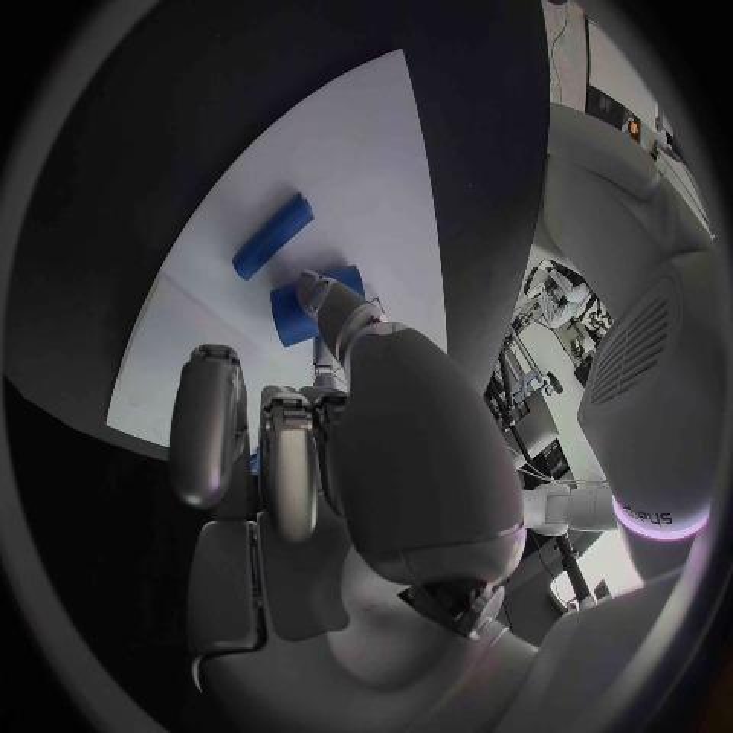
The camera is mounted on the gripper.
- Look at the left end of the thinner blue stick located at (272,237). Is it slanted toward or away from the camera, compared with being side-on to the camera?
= Away from the camera
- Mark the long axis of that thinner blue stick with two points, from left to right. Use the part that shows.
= (237,274) and (309,203)
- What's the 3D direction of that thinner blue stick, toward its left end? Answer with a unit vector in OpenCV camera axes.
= [-0.86, 0.48, 0.17]
